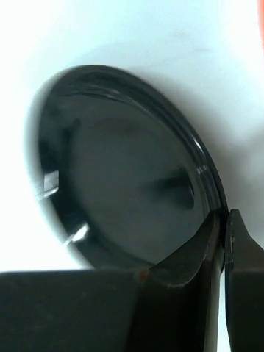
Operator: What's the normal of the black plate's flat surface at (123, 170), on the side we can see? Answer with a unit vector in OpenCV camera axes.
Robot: [-0.60, 0.35, -0.72]
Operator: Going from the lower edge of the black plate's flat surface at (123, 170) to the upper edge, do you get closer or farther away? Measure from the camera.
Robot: closer
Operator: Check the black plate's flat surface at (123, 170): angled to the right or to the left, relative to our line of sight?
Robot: left
